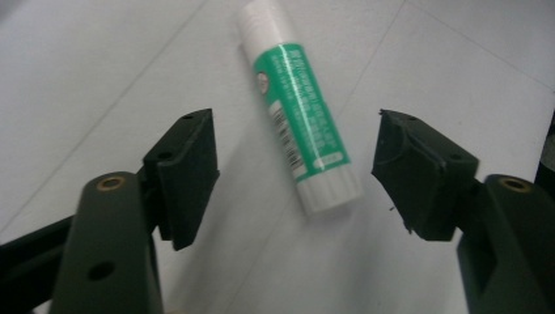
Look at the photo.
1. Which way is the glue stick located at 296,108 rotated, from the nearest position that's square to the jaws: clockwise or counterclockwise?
Counterclockwise
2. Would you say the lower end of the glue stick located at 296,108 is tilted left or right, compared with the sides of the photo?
Right
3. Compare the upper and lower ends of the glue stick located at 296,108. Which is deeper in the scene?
The upper end
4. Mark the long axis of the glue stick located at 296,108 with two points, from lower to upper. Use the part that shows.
337,206 and 251,2
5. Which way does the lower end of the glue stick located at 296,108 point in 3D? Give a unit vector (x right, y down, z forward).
x=0.36, y=0.91, z=-0.18
